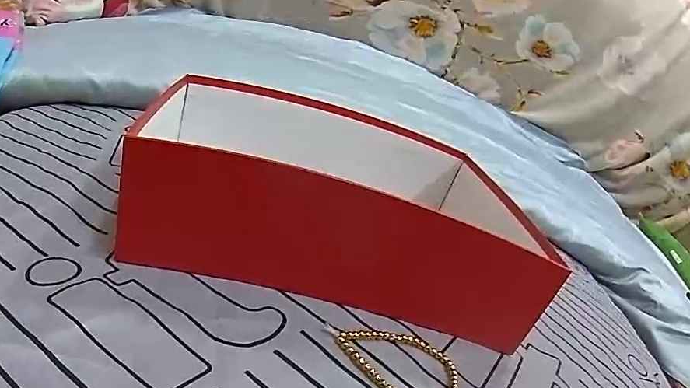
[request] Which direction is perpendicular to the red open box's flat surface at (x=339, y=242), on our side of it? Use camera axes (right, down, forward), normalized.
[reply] x=0.11, y=0.43, z=-0.90
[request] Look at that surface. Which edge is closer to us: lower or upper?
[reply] The upper edge.
